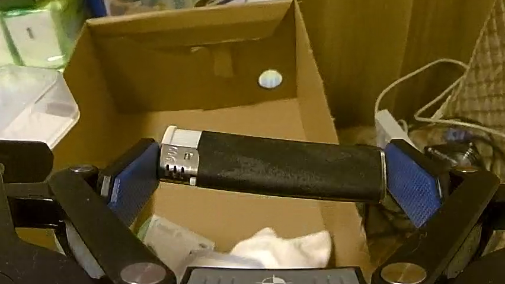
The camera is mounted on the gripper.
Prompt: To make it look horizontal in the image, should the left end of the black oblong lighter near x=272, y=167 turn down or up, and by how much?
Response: turn it down by 7°

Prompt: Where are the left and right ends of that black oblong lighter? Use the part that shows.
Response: x=160, y=151 and x=386, y=178

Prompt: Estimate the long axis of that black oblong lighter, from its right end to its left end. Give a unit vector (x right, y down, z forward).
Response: [-0.99, -0.13, 0.04]

